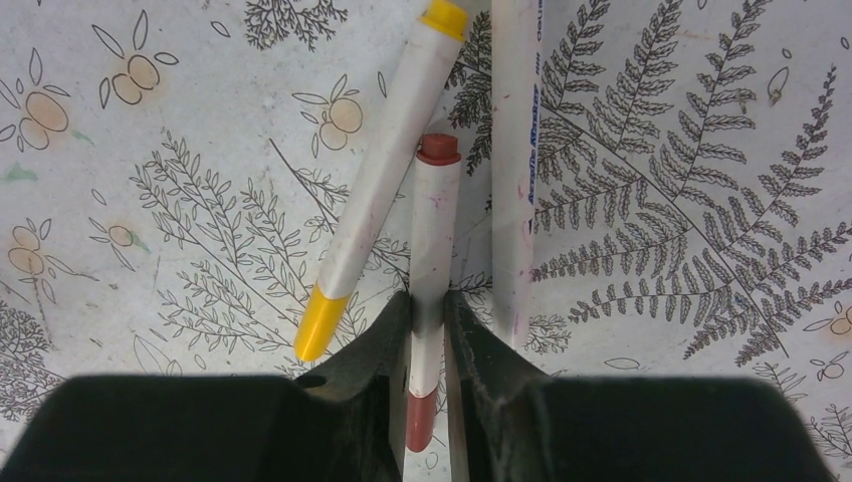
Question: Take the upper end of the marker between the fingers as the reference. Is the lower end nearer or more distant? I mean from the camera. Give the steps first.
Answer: Ends: lower x=303, y=360; upper x=454, y=4
Axis, upper to lower (right, down, forward): x=-0.41, y=0.82, z=0.40
Result: More distant

